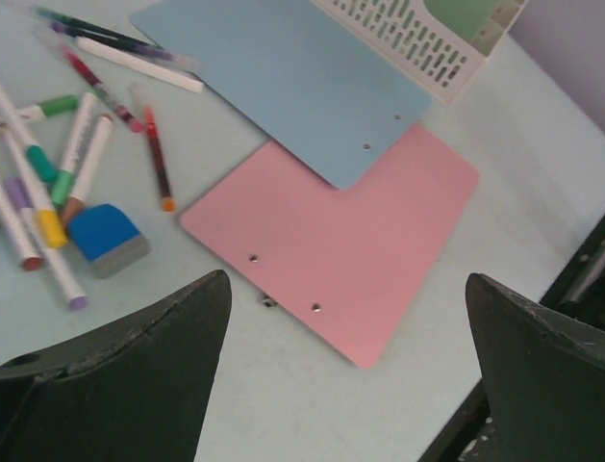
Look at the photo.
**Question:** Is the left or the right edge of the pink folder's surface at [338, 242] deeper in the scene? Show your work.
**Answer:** Normal (right, down, forward): [0.25, -0.44, -0.86]
Result: Right

